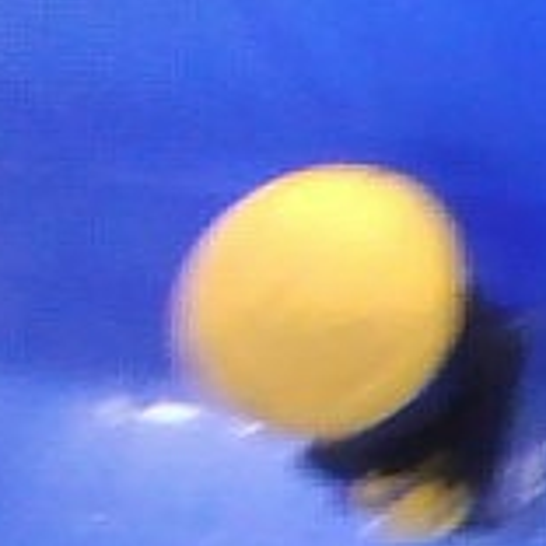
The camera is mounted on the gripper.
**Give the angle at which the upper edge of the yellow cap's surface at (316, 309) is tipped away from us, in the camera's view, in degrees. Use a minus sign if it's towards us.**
13

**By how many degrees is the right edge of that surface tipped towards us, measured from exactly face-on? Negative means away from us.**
19

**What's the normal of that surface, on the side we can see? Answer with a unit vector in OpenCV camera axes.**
(-0.35, -0.23, -0.91)

